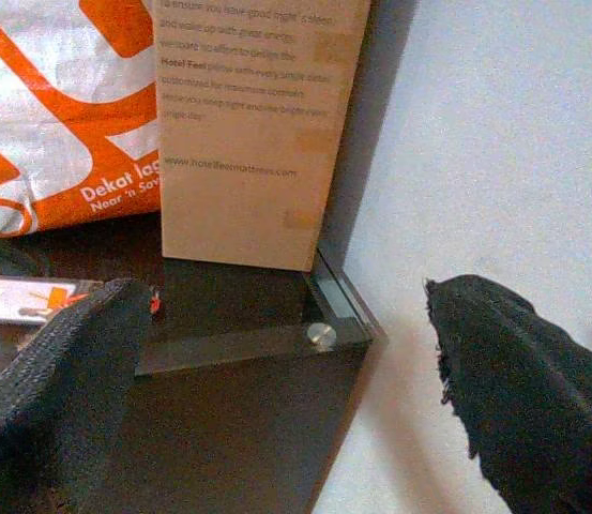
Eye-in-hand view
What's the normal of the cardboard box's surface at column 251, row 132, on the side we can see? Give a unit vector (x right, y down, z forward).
[0.04, 0.61, -0.79]
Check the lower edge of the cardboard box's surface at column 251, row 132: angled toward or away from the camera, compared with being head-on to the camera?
away
